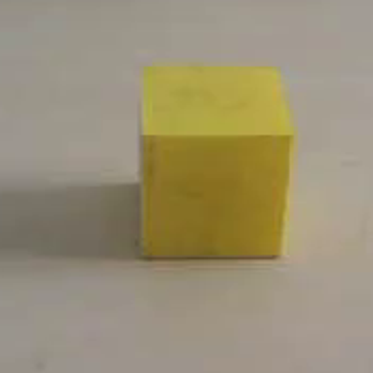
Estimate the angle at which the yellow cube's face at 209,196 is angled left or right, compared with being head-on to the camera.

right by 3 degrees

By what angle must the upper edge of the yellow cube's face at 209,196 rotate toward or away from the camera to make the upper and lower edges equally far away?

turn it away from the camera by 41 degrees

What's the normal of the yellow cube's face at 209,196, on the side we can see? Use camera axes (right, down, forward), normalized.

(0.03, 0.65, -0.76)

